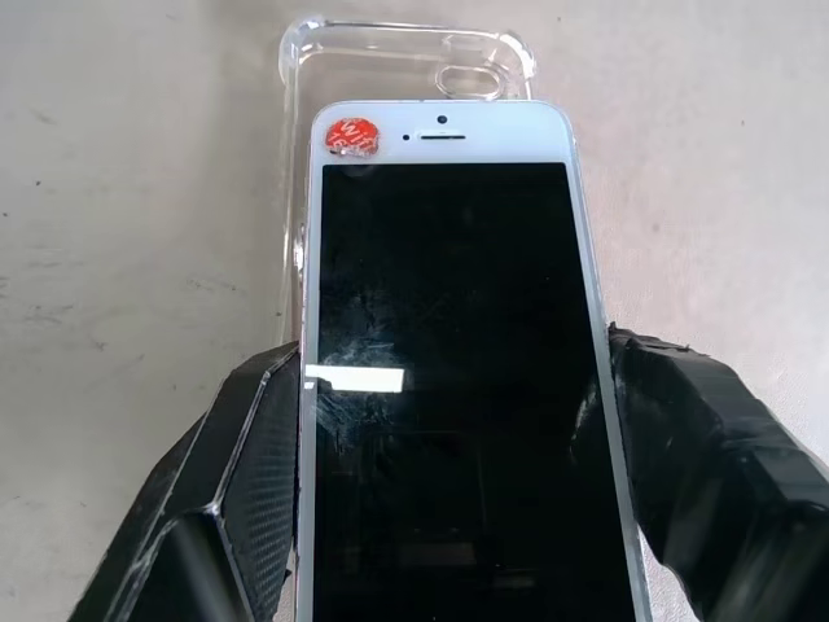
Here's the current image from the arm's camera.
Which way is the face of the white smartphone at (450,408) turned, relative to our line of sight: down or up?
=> Up
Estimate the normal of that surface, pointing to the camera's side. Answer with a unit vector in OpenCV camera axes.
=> [0.03, -0.37, -0.93]
